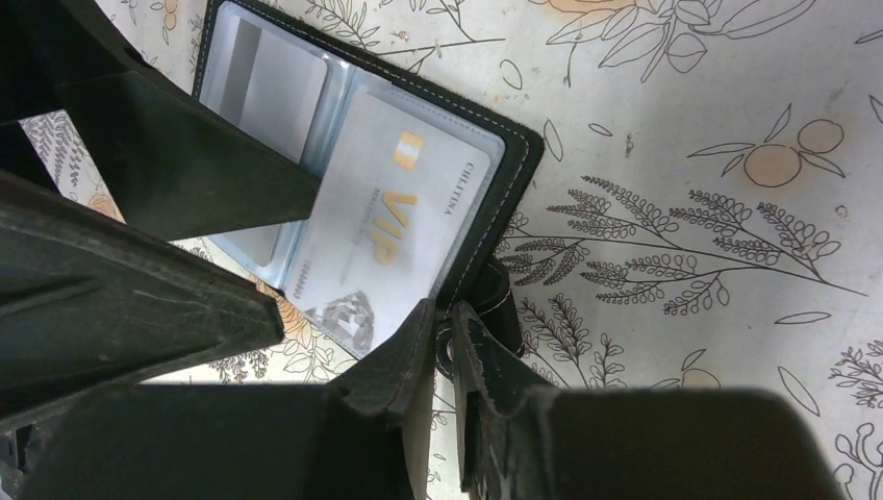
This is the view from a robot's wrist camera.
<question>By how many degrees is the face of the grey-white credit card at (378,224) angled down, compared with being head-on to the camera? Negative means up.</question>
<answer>4</answer>
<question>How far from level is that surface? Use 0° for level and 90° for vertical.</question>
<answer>3 degrees</answer>
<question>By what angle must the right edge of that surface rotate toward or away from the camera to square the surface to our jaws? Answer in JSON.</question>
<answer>{"turn": "away", "degrees": 25}</answer>
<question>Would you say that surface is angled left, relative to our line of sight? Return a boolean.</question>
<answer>true</answer>
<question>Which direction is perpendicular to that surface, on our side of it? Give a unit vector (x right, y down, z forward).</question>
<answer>[-0.43, 0.10, -0.90]</answer>
